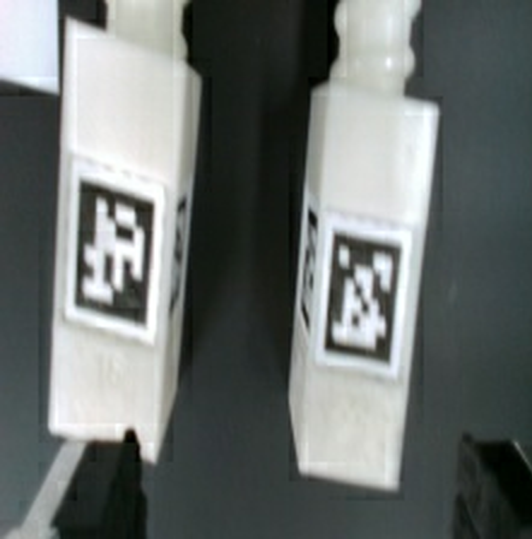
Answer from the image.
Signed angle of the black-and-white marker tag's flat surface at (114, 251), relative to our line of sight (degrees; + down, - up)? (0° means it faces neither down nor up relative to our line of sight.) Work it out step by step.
Normal (right, down, forward): (0.05, 0.20, -0.98)
Result: 11
